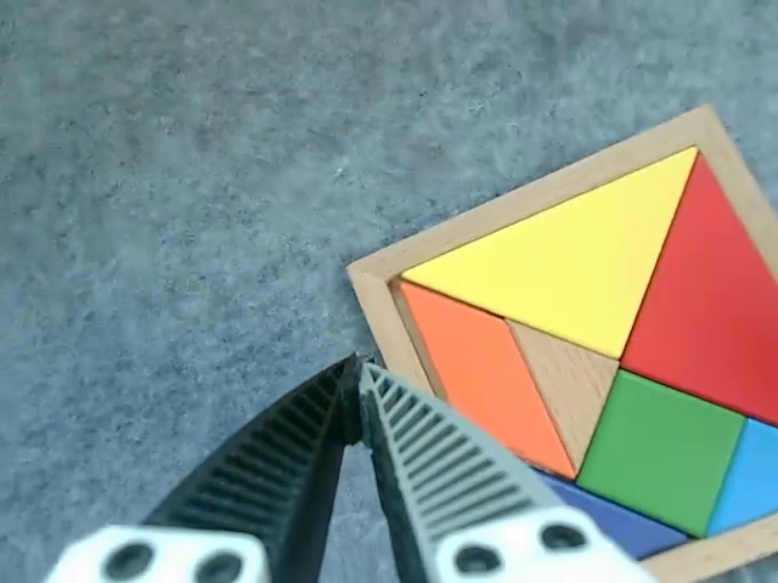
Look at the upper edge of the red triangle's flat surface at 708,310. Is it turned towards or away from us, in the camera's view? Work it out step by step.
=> Normal (right, down, forward): x=-0.13, y=-0.17, z=-0.98
Result: away
